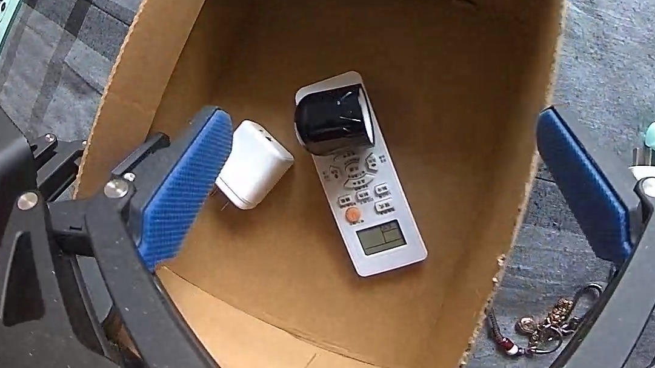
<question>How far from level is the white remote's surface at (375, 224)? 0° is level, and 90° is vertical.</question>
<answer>5 degrees</answer>
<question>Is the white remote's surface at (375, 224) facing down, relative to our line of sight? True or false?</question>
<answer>true</answer>
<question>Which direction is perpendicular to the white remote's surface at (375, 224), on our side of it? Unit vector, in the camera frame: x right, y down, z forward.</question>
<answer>(-0.22, 0.15, -0.96)</answer>
